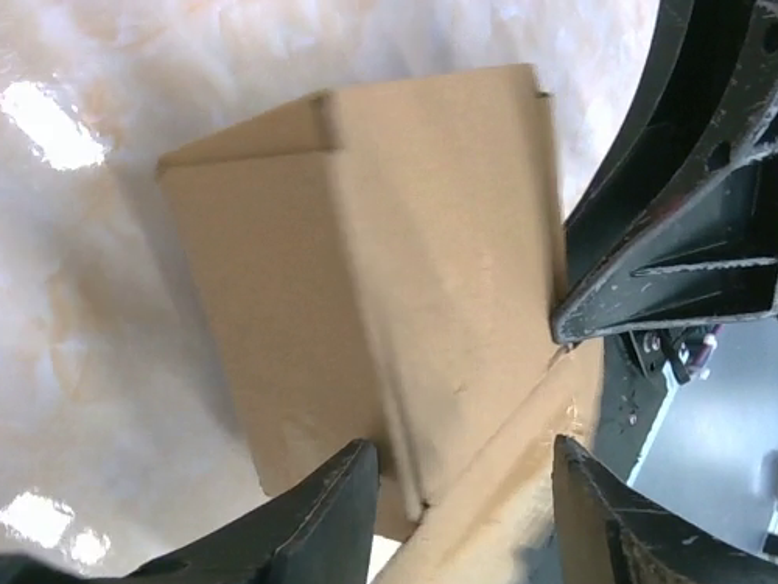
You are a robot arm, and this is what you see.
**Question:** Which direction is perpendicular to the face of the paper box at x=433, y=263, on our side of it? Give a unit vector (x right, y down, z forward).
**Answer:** [0.75, -0.01, -0.66]

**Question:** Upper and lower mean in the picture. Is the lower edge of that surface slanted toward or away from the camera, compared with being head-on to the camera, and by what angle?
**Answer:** Toward by 3°

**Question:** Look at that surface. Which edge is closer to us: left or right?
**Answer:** Left

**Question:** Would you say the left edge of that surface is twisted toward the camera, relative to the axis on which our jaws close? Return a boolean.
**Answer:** True

